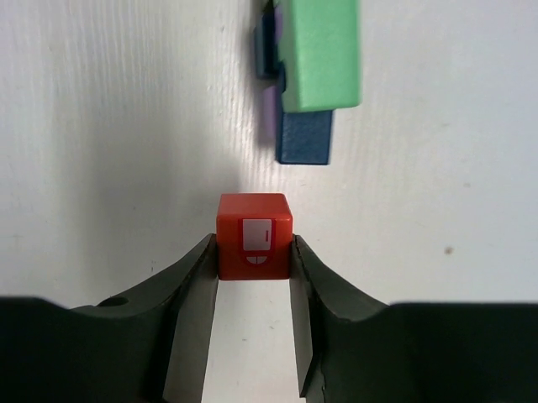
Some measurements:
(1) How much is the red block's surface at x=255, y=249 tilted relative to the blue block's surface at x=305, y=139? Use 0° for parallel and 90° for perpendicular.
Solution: 5°.
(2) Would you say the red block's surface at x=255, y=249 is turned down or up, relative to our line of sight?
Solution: Down.
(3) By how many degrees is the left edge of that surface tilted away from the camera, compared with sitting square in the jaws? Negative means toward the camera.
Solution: -4
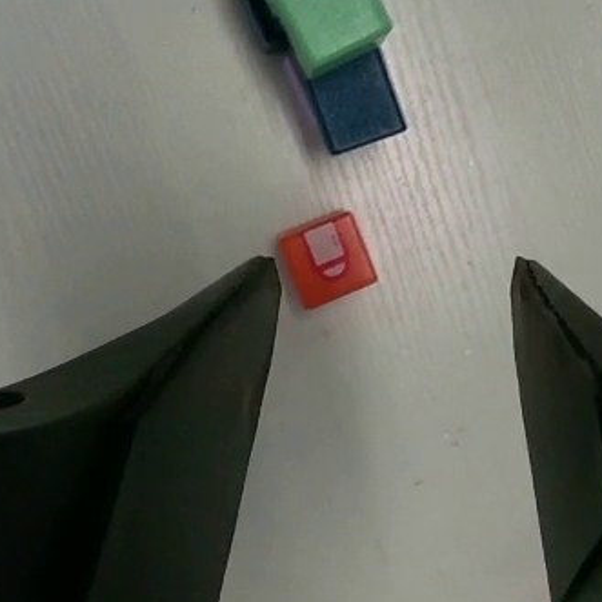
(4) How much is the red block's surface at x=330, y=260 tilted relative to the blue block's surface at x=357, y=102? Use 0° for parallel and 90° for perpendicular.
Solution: 3°.
